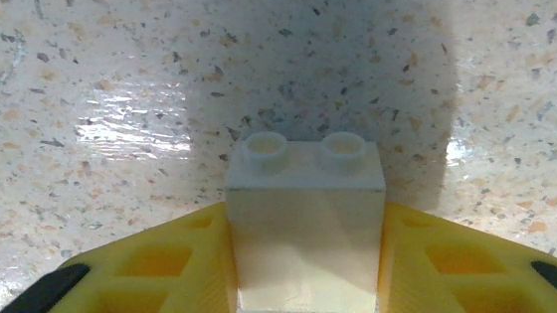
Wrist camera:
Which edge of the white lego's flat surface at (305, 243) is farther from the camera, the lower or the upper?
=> The lower edge
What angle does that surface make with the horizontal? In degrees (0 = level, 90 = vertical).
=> 3 deg
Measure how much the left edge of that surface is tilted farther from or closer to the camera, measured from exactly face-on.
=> Farther from the camera by 2 deg
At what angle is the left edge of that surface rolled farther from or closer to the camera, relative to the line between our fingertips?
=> Farther from the camera by 2 deg
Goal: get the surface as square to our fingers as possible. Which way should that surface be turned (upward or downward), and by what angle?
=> Turn it downward by 4 deg
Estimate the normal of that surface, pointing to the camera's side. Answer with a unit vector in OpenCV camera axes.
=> (-0.09, 0.56, -0.83)
